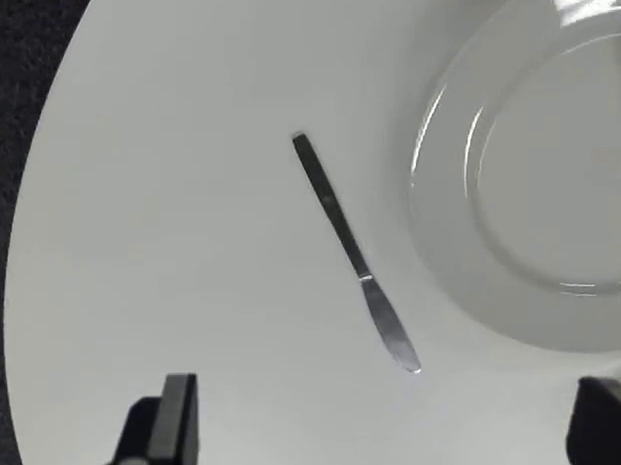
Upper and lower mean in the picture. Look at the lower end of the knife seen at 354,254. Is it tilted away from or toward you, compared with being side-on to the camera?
away from me
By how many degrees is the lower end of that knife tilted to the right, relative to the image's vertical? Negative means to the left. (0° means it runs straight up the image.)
26
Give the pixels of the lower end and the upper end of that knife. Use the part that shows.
412,375 and 296,133
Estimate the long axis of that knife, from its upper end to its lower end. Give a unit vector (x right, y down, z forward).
x=0.43, y=0.85, z=0.29
